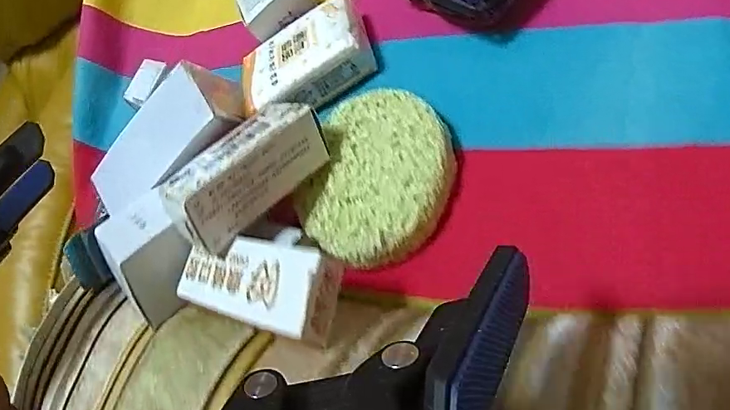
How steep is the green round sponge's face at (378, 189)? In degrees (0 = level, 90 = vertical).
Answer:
1 degree
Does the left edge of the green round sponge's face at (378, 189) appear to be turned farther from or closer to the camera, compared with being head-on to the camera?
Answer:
farther
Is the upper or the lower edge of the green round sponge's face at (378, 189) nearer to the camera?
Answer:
lower
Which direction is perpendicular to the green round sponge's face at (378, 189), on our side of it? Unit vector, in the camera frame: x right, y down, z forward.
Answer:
[-0.52, -0.37, -0.77]
